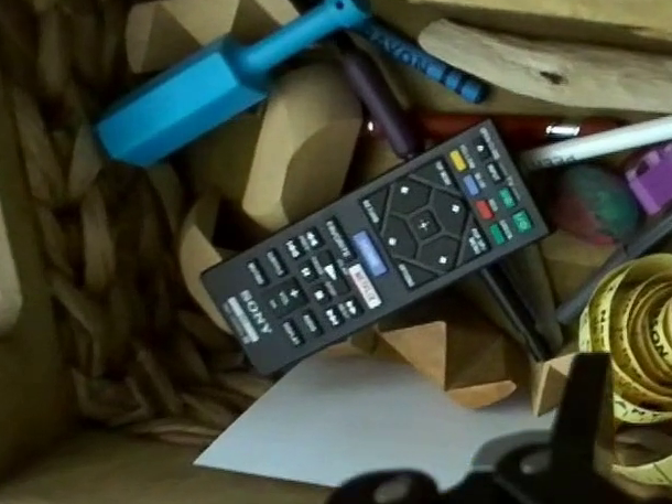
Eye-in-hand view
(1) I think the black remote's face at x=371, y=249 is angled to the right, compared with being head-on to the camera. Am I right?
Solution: no
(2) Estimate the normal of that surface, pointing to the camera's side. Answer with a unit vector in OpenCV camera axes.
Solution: x=-0.53, y=0.27, z=-0.80
